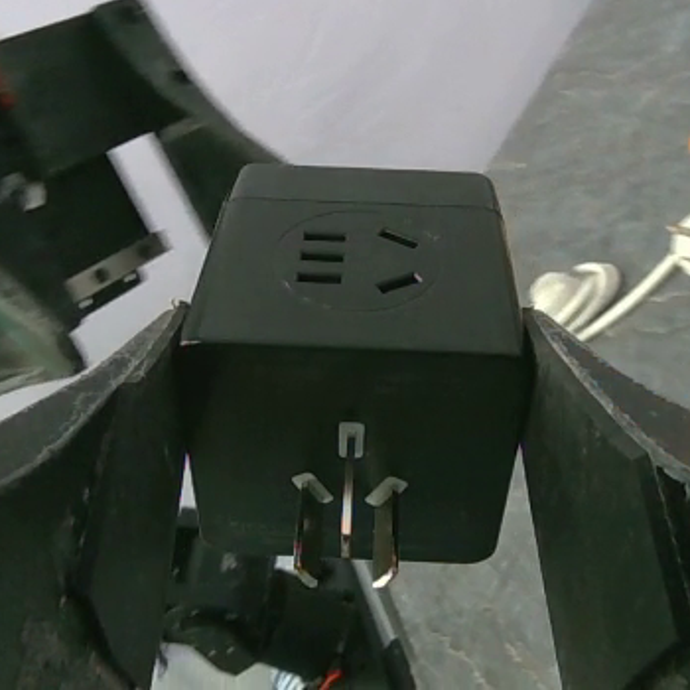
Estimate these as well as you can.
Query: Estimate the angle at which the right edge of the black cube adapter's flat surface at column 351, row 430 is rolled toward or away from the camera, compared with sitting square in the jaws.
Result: 2 degrees toward.
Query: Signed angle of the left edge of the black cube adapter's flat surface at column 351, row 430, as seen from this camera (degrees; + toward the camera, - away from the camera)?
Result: -4
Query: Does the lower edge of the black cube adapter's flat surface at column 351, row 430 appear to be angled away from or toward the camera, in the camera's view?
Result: Away.
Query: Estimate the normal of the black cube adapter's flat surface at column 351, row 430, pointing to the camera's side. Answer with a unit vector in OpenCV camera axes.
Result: [-0.06, 0.60, -0.80]
